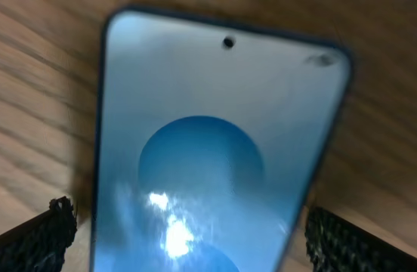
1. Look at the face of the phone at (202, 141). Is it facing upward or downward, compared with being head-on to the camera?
downward
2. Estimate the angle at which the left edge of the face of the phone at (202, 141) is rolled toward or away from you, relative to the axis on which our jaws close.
3° away from me
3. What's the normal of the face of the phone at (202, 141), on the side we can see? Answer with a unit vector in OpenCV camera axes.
[0.01, 0.29, -0.96]
